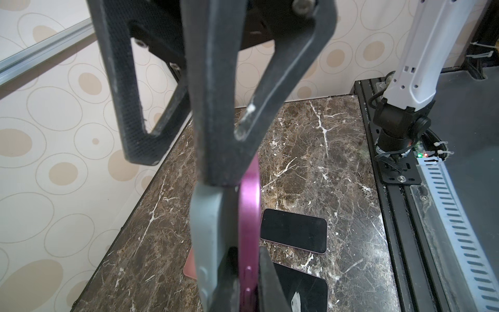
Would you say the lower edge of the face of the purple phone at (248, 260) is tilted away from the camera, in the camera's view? yes
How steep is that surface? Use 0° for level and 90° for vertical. 61°
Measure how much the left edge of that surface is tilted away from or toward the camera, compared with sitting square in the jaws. 3° toward
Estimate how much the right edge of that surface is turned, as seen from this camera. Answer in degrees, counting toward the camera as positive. -5
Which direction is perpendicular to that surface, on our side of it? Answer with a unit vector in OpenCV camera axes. (0.07, 0.29, -0.96)
